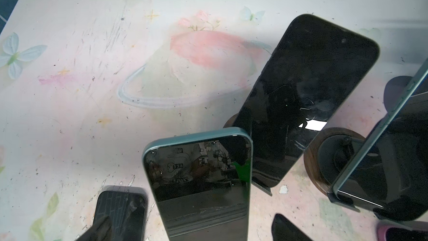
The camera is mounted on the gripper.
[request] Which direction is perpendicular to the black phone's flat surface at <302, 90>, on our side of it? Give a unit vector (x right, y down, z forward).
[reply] x=-0.22, y=0.17, z=-0.96
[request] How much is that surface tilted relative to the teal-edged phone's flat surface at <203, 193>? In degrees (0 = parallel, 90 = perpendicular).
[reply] 29 degrees
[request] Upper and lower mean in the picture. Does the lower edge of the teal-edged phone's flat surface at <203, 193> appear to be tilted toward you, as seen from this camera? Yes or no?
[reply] no
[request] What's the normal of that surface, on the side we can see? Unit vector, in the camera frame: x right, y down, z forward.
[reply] x=0.18, y=0.45, z=-0.87
